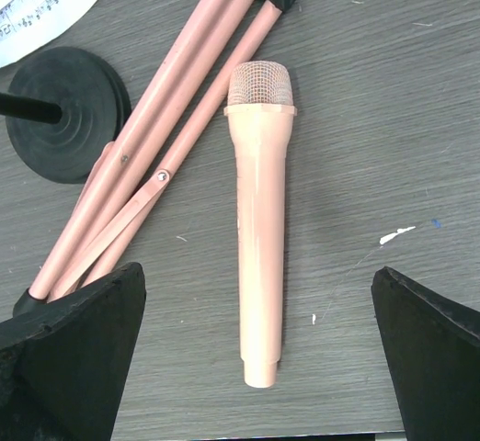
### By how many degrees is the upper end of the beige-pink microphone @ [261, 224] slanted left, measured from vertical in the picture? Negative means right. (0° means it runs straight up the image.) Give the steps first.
Ends: upper [263, 61]; lower [258, 387]
Result: -1

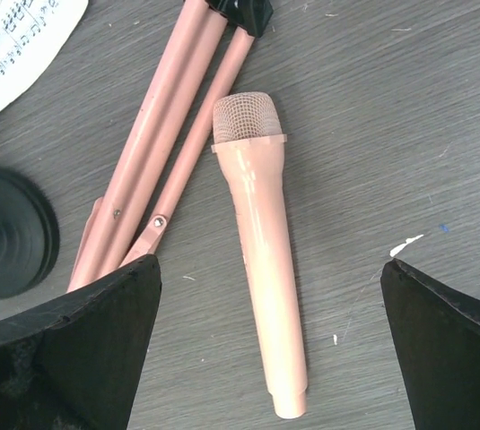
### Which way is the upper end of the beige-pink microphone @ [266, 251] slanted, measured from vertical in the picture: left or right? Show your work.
Ends: upper [240, 93]; lower [294, 418]
Result: left

